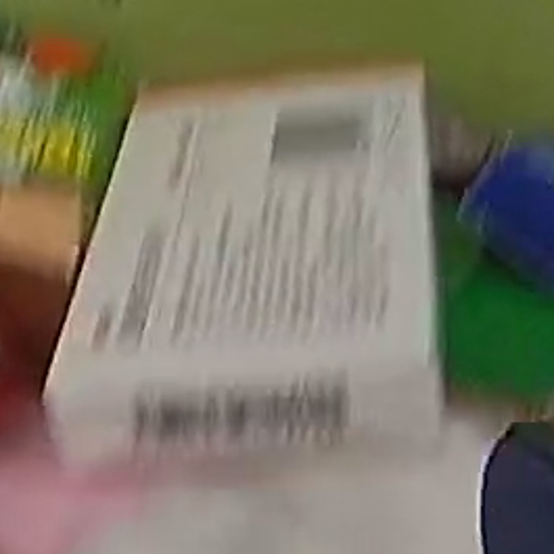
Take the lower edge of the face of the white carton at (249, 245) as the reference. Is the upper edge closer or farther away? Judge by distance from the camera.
farther away
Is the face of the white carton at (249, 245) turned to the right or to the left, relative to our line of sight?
left
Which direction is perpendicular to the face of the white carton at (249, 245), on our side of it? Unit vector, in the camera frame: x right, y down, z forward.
[-0.17, -0.83, -0.54]
